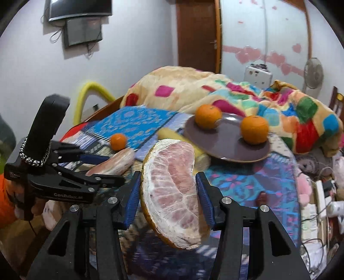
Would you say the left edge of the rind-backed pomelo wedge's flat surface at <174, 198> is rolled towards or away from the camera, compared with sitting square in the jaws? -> Towards.
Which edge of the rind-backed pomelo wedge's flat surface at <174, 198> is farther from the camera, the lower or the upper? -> Upper.
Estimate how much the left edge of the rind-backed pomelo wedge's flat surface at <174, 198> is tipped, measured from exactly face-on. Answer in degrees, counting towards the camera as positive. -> 13
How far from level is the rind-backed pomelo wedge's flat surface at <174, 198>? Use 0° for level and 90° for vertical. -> 14°.
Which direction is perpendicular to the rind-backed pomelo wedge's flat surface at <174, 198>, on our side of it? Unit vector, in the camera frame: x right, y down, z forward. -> [0.20, -0.71, -0.68]
